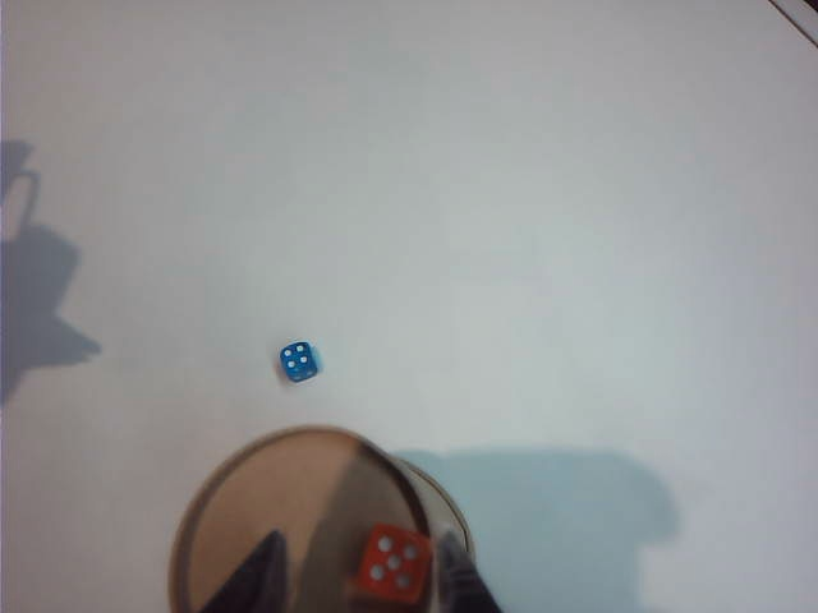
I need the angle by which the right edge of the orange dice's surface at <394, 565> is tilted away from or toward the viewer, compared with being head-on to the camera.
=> 6° toward the viewer
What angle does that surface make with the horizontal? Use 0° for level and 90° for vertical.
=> 1°
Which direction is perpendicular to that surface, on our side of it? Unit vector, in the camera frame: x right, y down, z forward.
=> (-0.08, -0.42, -0.91)
